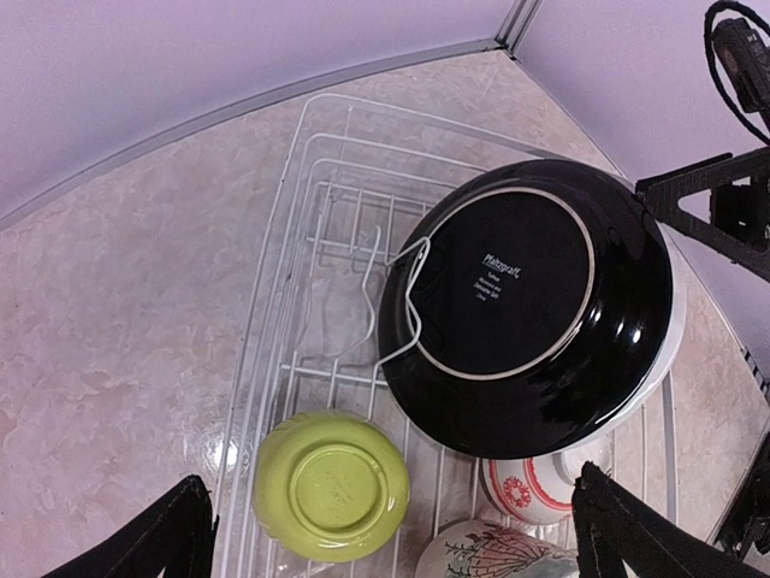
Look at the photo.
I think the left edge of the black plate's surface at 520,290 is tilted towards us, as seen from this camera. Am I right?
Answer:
no
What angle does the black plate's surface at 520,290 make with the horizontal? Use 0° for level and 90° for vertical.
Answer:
49 degrees
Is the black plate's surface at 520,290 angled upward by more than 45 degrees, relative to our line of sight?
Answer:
no
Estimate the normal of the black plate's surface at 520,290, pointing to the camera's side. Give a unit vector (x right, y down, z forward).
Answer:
x=-0.60, y=-0.38, z=-0.70
